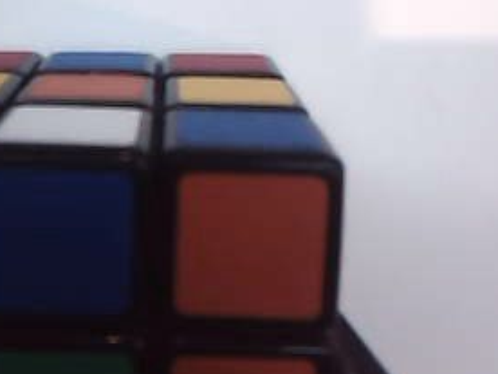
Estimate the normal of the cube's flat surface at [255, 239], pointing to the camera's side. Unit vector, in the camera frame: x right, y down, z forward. x=0.09, y=0.28, z=-0.95
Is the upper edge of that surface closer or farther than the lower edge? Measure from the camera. closer
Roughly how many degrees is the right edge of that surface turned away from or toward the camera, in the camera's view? 6 degrees away
